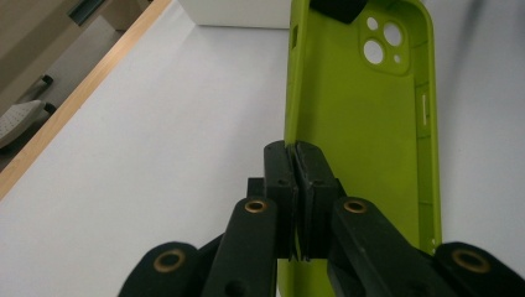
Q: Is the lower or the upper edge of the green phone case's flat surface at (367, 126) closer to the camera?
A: Lower
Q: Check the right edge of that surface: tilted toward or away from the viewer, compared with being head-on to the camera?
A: Away
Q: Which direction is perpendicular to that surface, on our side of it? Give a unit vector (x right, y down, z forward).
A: x=0.13, y=-0.14, z=-0.98
